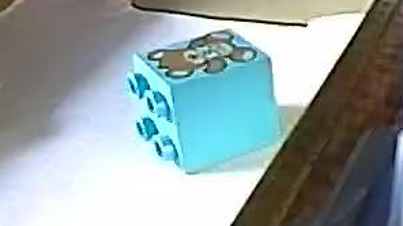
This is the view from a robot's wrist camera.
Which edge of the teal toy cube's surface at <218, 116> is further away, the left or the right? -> The right edge.
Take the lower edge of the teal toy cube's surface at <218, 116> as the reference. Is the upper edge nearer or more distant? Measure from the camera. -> Nearer.
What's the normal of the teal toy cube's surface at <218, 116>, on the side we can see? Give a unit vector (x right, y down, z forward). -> [0.41, 0.29, -0.87]
